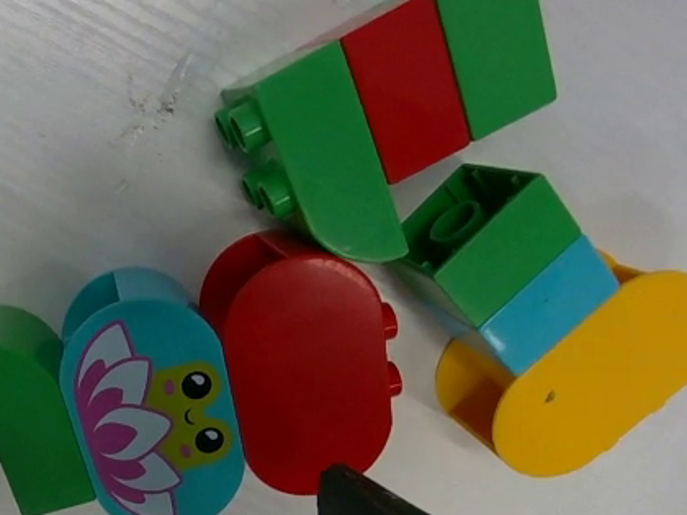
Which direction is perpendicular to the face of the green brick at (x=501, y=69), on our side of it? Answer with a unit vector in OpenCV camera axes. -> (0.39, 0.20, -0.90)
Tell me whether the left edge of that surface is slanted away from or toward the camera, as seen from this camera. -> Toward the camera.
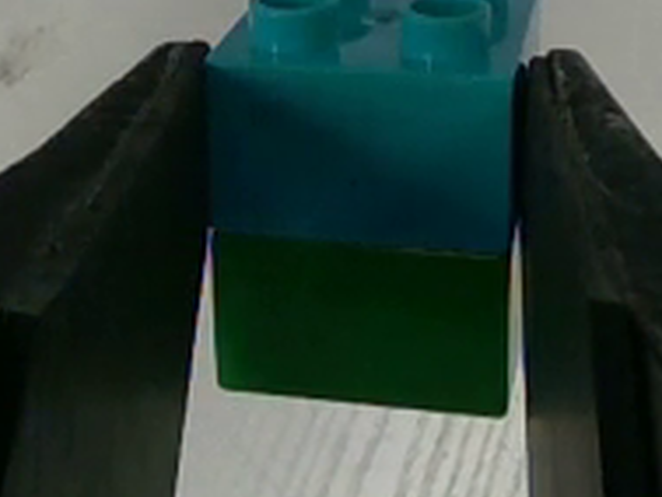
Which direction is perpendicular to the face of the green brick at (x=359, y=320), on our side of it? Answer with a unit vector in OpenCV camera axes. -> (-0.19, 0.54, -0.82)
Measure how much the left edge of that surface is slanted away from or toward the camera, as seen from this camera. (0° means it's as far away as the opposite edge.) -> 12 degrees away from the camera.
